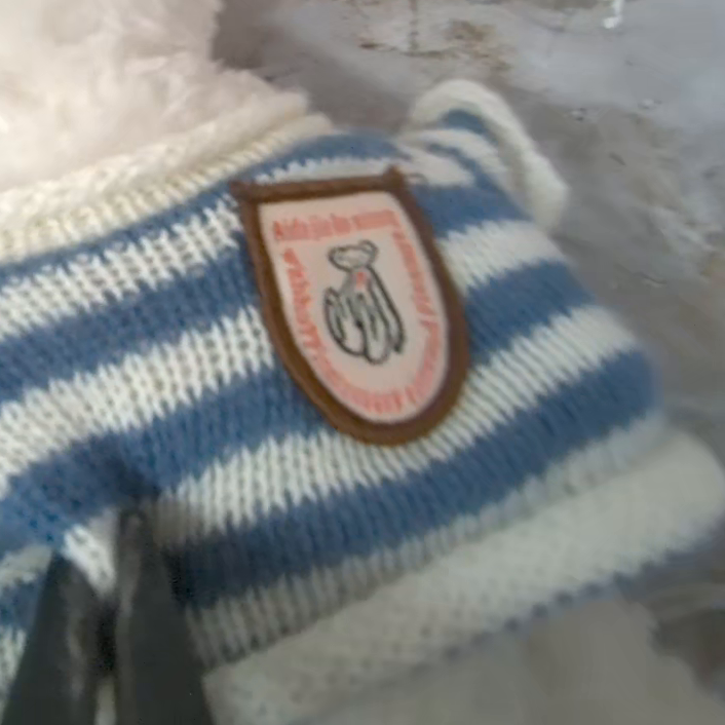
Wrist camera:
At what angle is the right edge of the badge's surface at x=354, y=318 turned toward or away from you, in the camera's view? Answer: 19 degrees away
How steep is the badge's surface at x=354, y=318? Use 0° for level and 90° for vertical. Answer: 16 degrees
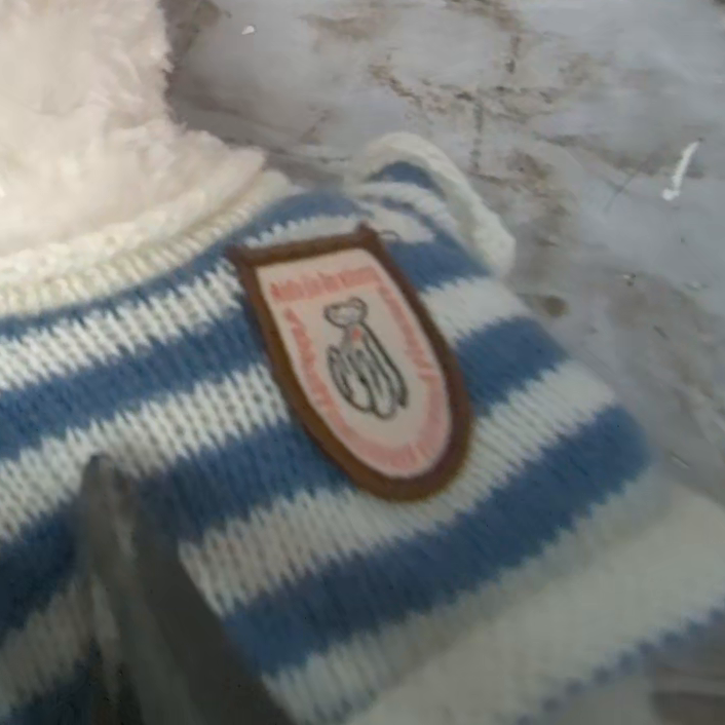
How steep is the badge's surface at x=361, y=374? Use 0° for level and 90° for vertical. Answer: 17 degrees
